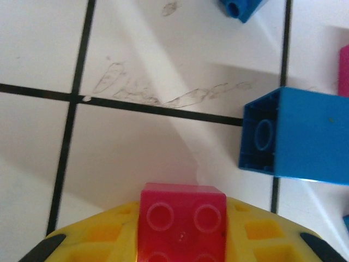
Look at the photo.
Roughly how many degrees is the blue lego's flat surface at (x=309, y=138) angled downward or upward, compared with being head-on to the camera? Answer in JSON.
{"direction": "up", "degrees": 6}
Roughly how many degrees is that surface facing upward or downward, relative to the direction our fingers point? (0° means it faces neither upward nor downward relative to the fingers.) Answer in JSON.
{"direction": "up", "degrees": 32}
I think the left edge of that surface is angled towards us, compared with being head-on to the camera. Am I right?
Yes
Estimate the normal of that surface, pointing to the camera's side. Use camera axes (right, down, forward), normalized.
x=0.09, y=-0.11, z=-0.99
